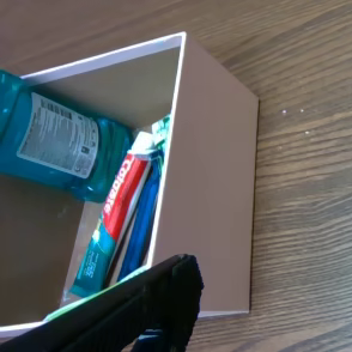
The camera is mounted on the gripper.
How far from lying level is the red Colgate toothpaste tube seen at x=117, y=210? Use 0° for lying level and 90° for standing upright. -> 8°
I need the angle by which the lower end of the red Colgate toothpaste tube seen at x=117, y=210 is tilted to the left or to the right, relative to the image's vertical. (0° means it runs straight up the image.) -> Left by 22°
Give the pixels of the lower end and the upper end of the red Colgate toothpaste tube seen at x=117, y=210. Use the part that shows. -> x=82, y=295 and x=148, y=135
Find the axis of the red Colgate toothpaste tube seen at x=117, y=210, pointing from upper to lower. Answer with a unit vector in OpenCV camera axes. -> [-0.31, 0.95, 0.06]
